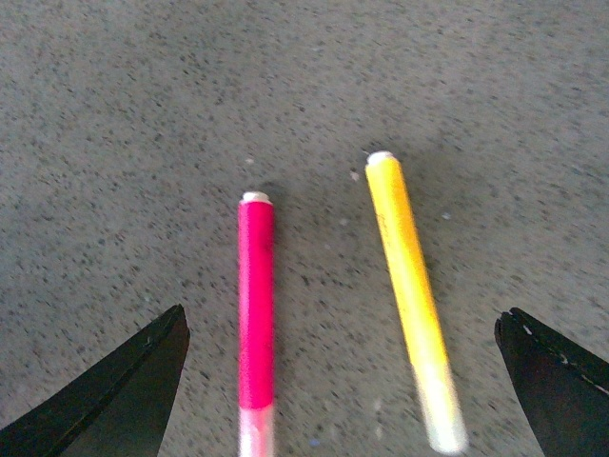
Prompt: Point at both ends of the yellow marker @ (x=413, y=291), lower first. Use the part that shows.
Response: (x=452, y=454) and (x=378, y=152)

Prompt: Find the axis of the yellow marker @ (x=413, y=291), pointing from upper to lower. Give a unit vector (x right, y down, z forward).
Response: (0.20, 0.96, -0.18)

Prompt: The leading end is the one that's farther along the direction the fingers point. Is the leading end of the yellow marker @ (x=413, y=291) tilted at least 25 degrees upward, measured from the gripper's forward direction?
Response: yes

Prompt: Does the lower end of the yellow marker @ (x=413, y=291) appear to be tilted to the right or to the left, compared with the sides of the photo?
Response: right

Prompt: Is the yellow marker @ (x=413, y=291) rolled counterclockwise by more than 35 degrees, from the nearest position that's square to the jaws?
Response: no

